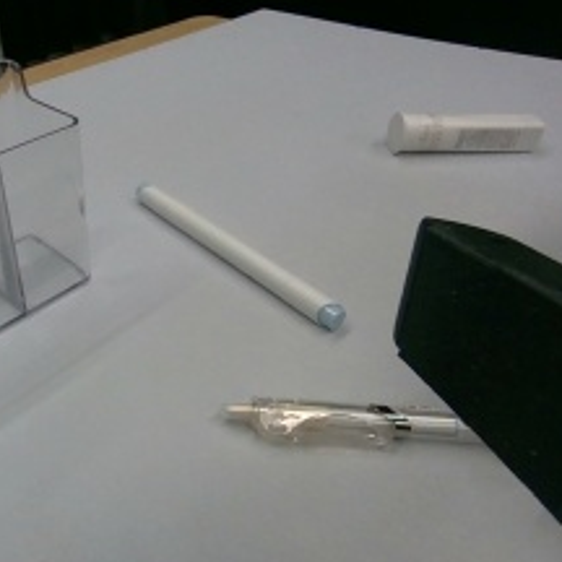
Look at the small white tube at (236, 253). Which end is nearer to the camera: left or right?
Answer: right
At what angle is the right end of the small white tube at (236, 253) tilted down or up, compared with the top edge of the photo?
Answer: down by 33 deg
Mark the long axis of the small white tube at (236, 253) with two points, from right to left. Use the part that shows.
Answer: (341, 322) and (138, 189)
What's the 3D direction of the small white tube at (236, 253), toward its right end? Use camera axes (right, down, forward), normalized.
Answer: (0.72, 0.49, -0.48)
